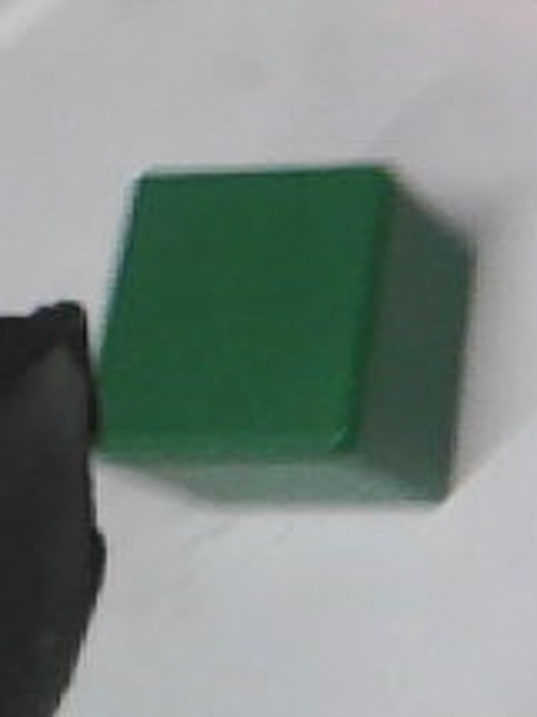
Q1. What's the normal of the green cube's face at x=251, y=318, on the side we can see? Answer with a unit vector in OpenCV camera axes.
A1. x=-0.42, y=-0.24, z=-0.88

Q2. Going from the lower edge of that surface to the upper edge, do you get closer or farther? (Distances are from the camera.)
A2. Farther.

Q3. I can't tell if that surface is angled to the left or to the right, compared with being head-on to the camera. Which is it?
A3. To the left.

